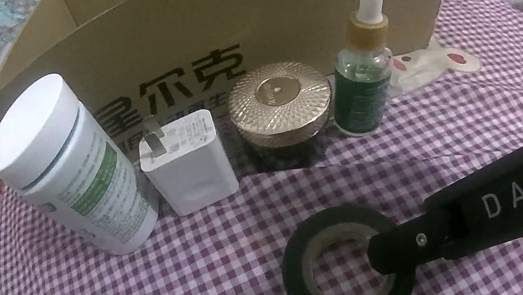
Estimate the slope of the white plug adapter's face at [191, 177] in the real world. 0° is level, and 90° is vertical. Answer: 86 degrees.
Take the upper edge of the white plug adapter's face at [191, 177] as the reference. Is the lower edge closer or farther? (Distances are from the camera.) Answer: Farther.
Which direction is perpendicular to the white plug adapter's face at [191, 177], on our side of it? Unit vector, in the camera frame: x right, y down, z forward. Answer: [0.30, 0.67, -0.68]
